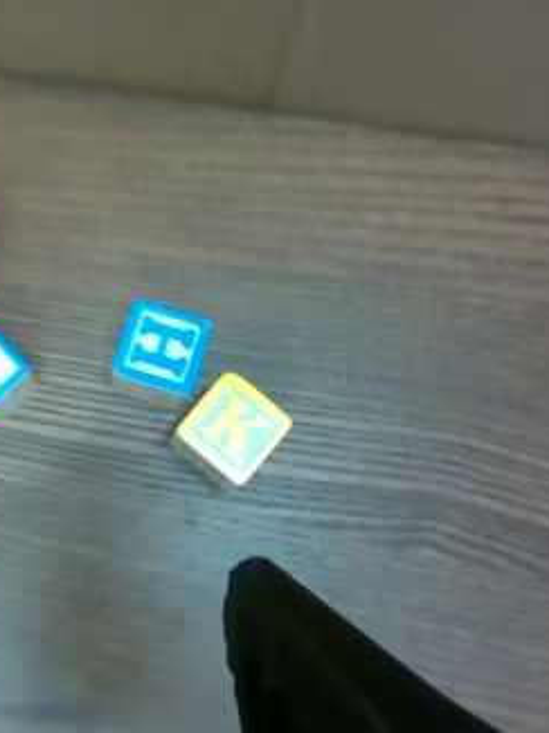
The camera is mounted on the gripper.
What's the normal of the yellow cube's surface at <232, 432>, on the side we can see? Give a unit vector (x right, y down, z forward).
(0.21, -0.24, -0.95)
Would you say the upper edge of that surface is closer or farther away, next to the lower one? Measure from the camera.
Farther away.
